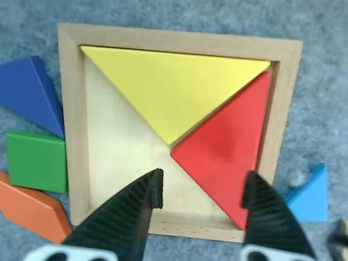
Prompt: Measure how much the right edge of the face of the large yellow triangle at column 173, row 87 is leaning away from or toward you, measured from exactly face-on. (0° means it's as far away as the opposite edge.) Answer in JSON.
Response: {"direction": "toward", "degrees": 5}

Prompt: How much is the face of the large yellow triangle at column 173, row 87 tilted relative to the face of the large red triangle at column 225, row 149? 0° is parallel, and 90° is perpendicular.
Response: 1 degree

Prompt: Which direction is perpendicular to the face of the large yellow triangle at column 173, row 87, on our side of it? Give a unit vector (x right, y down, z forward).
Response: x=-0.08, y=0.30, z=-0.95

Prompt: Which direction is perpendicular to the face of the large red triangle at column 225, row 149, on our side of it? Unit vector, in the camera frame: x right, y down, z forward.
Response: x=-0.08, y=0.31, z=-0.95

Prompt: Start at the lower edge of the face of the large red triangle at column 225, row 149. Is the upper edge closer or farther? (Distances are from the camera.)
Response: closer

